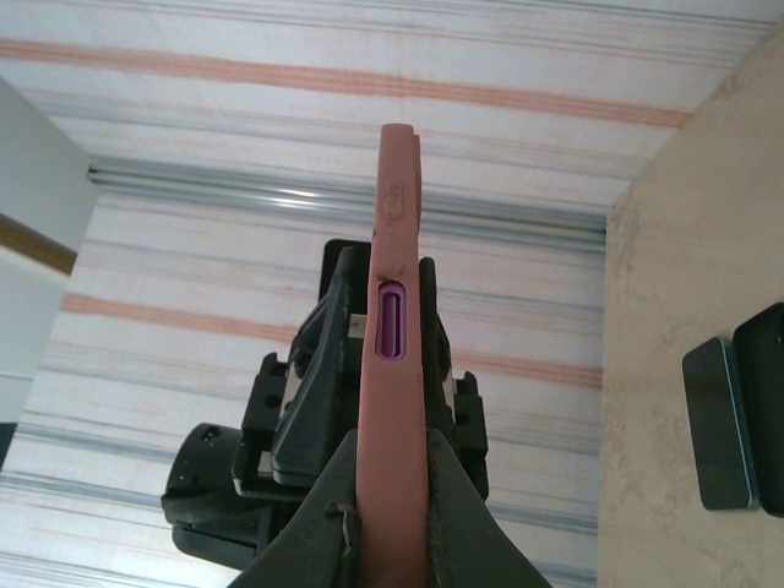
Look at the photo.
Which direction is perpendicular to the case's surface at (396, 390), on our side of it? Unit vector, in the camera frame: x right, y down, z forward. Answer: x=0.03, y=-0.69, z=-0.72
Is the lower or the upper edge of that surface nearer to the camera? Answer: Lower.
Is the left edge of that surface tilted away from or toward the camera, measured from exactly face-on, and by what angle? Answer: 3 degrees toward.
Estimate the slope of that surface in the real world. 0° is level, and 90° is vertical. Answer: 90 degrees.
